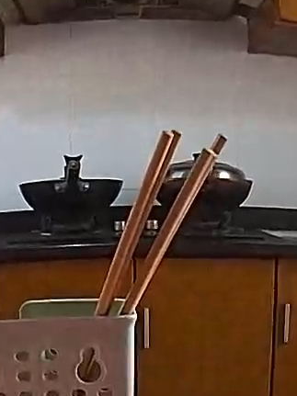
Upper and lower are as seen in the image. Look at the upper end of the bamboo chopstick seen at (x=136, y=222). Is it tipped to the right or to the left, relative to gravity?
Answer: Right
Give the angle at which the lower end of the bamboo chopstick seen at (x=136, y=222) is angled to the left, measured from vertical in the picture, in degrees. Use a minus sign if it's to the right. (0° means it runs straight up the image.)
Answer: 22
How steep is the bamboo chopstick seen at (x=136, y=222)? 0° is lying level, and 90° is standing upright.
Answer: 62 deg
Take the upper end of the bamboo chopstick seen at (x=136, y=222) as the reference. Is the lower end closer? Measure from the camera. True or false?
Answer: False
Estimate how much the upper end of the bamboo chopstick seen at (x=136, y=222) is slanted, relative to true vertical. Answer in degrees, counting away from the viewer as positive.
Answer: -21
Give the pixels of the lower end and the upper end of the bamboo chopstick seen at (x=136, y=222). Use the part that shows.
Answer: (x=100, y=316) and (x=173, y=129)
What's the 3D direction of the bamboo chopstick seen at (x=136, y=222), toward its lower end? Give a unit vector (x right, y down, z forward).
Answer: x=-0.35, y=0.89, z=0.29
